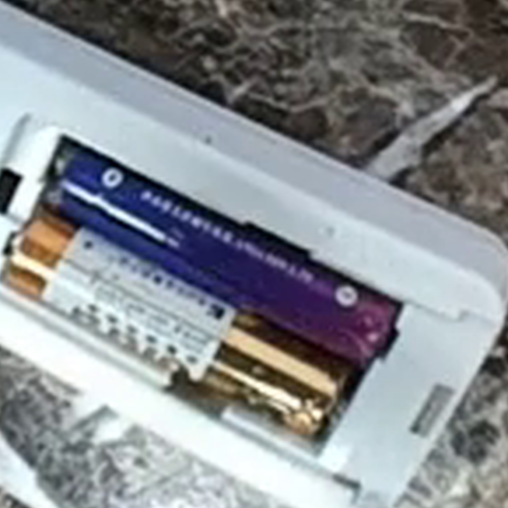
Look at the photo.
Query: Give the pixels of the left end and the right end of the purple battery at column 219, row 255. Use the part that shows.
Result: column 49, row 170 and column 391, row 336
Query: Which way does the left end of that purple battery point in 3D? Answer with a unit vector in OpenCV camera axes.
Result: [-0.89, -0.45, 0.08]
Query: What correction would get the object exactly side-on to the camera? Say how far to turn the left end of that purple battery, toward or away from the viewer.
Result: Turn it 6 degrees toward the viewer.
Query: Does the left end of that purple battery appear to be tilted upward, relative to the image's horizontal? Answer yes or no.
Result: Yes.
